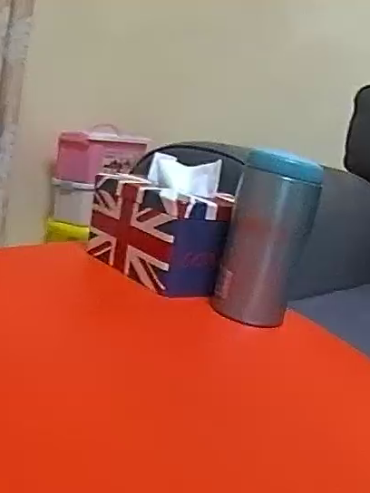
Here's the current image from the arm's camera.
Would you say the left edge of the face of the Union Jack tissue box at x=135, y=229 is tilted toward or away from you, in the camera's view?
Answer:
Away.
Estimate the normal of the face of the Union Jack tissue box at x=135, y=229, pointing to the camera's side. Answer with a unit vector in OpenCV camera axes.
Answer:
x=-0.81, y=-0.01, z=-0.58
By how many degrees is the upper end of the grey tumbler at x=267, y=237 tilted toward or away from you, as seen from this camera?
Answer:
Toward by 10°.
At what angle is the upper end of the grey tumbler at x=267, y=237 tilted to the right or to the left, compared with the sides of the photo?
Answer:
Right by 16°.
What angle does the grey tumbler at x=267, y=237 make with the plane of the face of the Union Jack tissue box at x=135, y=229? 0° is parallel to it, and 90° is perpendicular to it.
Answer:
2°.
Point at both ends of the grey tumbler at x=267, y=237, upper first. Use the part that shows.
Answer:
x=291, y=154 and x=242, y=322
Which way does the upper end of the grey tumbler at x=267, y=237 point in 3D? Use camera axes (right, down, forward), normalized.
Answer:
x=0.20, y=-0.95, z=-0.22
